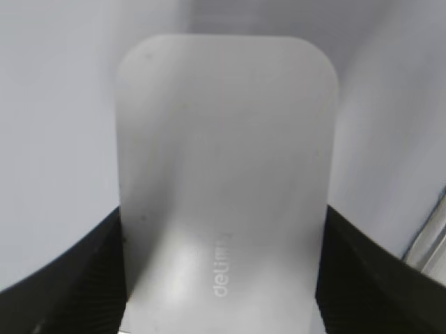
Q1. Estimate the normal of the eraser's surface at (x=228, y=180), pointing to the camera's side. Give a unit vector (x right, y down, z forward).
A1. x=-0.02, y=0.26, z=-0.97

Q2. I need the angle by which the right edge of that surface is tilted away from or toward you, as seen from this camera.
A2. 0°

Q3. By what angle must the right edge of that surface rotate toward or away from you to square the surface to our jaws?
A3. Turn it 2° away from me

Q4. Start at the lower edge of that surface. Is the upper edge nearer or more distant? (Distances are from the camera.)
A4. Nearer

